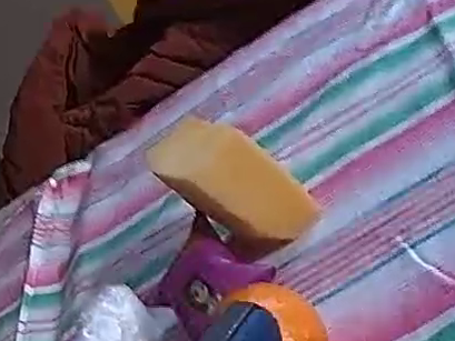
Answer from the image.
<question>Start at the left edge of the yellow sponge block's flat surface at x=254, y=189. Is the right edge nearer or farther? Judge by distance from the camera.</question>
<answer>Farther</answer>
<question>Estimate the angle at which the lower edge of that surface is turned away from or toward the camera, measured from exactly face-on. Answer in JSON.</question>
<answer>{"direction": "away", "degrees": 11}</answer>
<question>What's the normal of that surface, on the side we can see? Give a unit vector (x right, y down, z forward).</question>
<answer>[0.39, 0.16, -0.91]</answer>
